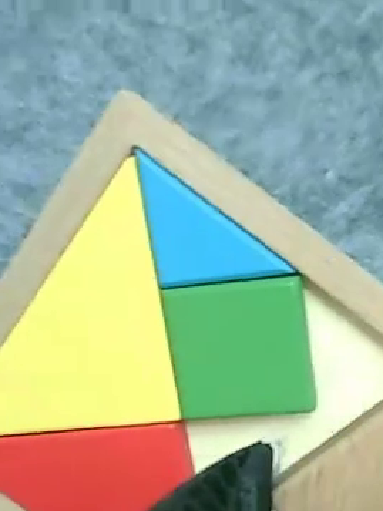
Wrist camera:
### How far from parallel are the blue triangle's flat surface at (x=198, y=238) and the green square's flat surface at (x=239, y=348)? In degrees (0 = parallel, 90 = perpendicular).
1°

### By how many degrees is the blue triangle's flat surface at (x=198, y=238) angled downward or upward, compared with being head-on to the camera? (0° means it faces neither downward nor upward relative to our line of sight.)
down by 3°

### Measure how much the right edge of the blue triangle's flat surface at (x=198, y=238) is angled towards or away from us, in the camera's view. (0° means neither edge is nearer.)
towards by 16°

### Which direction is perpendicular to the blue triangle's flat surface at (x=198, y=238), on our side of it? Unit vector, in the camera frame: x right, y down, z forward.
(-0.28, 0.08, -0.96)

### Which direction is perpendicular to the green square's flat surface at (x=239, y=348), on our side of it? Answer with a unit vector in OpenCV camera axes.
(-0.29, 0.08, -0.95)

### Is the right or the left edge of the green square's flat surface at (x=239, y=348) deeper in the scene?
left

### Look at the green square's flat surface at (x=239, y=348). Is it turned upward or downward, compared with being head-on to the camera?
down

